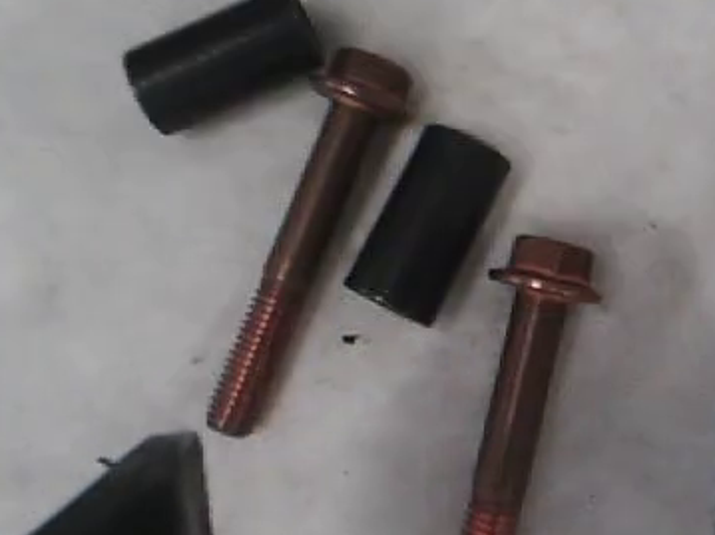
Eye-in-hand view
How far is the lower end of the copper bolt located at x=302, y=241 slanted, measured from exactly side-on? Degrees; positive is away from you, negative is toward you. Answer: -1
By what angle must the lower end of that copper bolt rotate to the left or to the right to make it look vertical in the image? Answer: turn it 22° to the right
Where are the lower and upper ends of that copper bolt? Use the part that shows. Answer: x=224, y=433 and x=377, y=55
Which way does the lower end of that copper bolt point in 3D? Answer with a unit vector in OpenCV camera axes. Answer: [-0.36, 0.93, -0.02]
